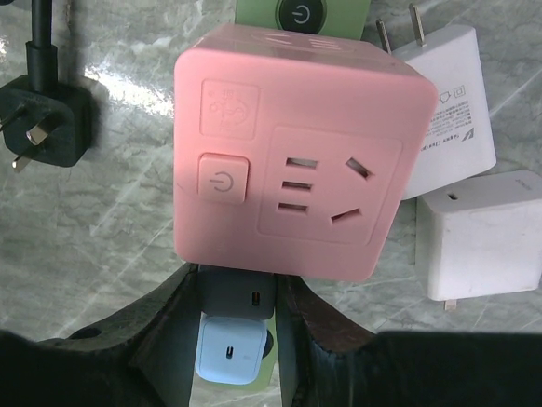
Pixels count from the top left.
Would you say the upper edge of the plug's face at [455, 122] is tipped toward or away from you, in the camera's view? Toward.
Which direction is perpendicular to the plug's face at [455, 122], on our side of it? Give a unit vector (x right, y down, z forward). (0.01, 0.48, -0.88)
